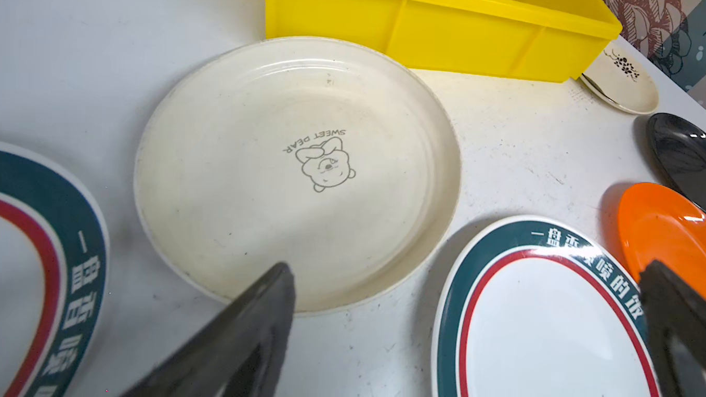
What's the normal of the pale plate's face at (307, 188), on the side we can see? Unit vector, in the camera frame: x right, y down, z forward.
x=0.16, y=-0.47, z=-0.87

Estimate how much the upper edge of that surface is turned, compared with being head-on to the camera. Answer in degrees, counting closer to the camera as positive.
-29

